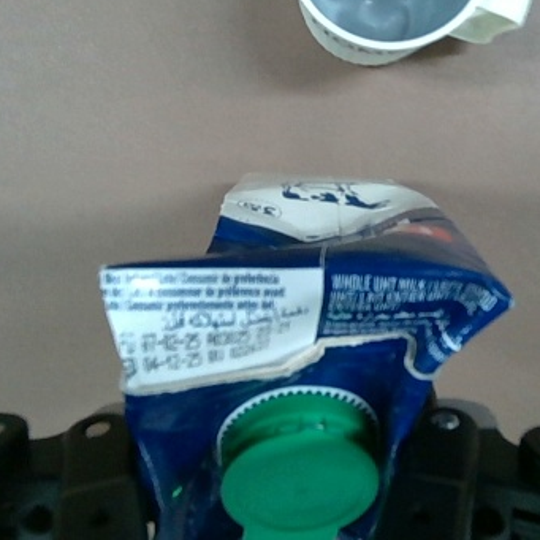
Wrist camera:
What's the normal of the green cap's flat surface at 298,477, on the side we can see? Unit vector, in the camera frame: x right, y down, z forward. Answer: x=0.03, y=0.49, z=-0.87
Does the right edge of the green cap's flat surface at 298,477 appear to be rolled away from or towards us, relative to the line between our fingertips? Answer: Away from us
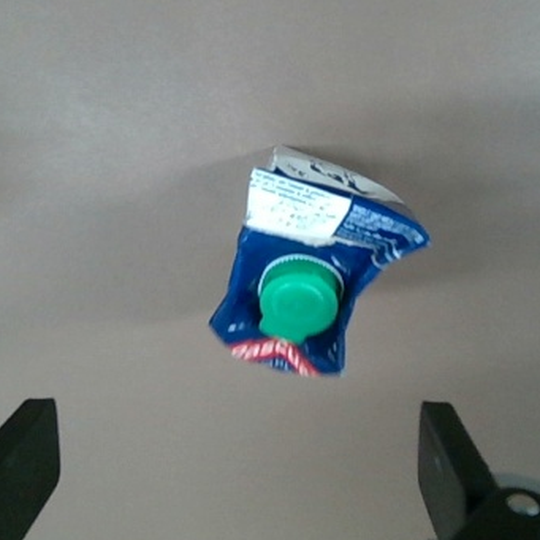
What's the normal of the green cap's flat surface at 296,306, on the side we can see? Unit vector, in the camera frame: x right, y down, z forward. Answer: x=-0.09, y=0.56, z=-0.83
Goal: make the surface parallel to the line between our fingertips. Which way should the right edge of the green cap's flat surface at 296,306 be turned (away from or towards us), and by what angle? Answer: Turn it 5 degrees away from us
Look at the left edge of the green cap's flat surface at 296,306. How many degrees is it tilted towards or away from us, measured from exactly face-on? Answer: 4 degrees away from us
